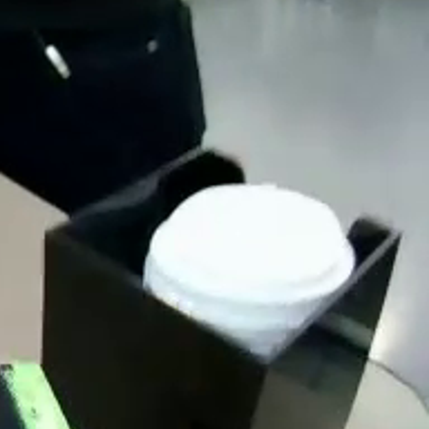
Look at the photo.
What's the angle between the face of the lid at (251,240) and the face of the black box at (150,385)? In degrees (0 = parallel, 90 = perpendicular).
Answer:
89°
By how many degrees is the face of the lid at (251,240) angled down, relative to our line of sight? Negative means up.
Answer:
-60
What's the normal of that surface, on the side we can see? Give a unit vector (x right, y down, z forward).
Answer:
[0.06, -0.88, -0.47]
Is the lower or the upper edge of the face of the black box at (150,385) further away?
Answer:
Lower
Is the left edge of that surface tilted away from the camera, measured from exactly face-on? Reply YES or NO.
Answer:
YES
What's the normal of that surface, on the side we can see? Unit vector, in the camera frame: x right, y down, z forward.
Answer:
[-0.58, 0.36, -0.73]
